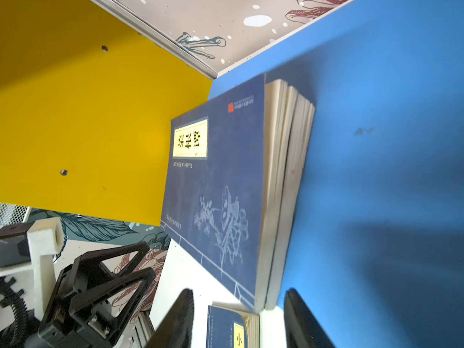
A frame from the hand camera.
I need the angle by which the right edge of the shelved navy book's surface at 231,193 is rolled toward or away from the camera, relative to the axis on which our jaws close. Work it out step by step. Normal (right, down, forward): [-0.83, -0.07, -0.55]
Line between the fingertips: [1.00, 0.00, -0.02]
Result: Toward the camera by 55 degrees
